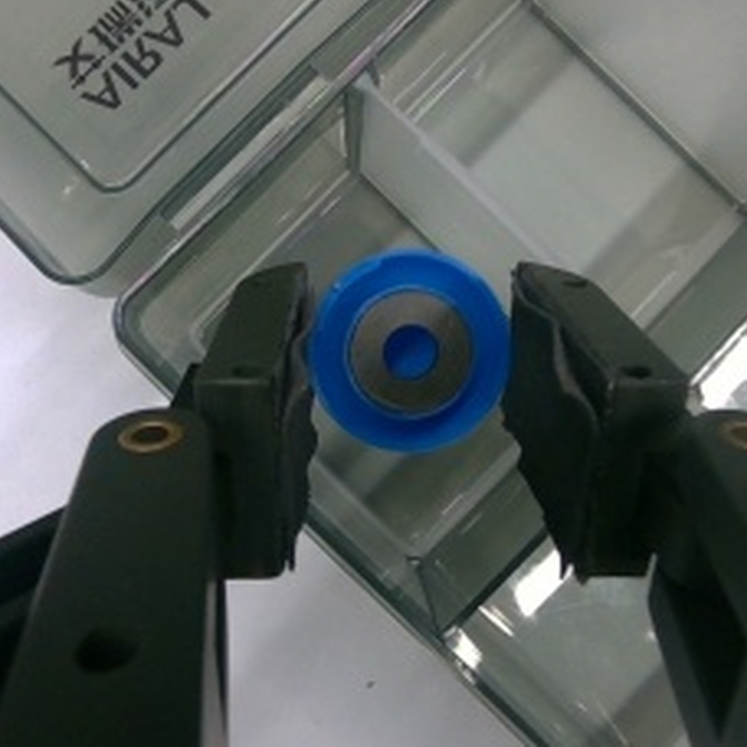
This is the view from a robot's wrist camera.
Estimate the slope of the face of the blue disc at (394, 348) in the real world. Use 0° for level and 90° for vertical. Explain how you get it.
Normal (right, down, forward): x=0.03, y=0.17, z=-0.99
Up: x=0.03, y=0.00, z=-1.00
Result: 10 degrees

